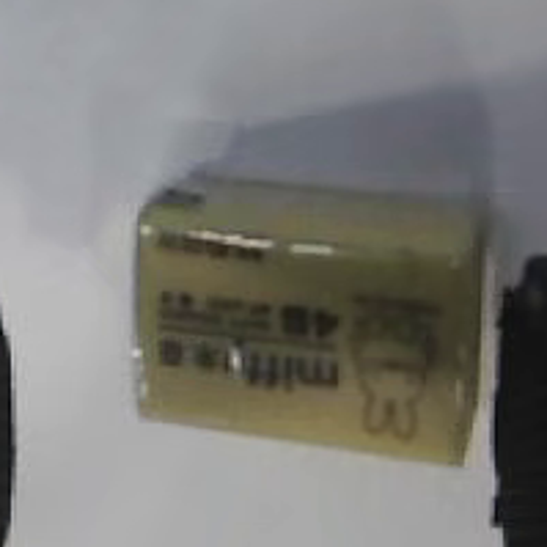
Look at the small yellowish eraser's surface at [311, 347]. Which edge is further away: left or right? the left edge
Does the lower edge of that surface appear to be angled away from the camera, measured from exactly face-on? yep
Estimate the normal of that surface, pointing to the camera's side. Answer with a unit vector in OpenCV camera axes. (-0.26, 0.37, -0.89)
